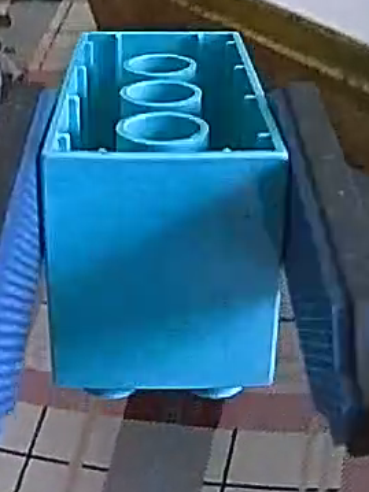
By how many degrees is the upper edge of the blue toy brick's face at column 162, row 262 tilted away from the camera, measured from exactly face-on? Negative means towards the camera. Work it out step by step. Normal (right, down, forward): [0.08, 0.53, -0.85]
Result: -33
